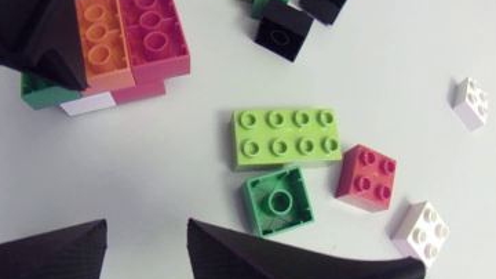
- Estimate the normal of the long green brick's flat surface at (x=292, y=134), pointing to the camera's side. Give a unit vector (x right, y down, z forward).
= (0.16, -0.32, -0.93)
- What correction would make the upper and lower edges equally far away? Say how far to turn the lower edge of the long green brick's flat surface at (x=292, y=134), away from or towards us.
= Turn it 20 degrees away from us
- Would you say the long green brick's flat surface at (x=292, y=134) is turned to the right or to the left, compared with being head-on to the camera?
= Right
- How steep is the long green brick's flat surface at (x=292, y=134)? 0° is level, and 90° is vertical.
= 1 degree
